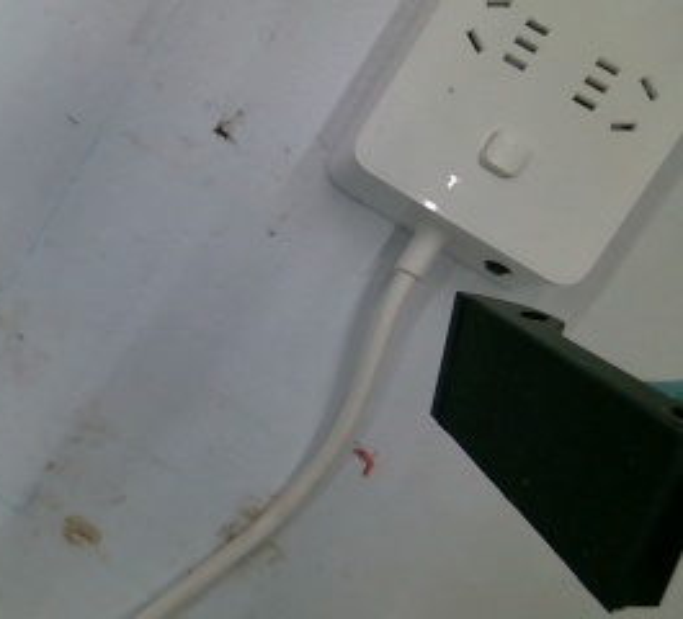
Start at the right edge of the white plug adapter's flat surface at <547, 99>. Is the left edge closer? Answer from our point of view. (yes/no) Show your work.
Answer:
Normal (right, down, forward): (0.29, 0.01, -0.96)
Result: yes
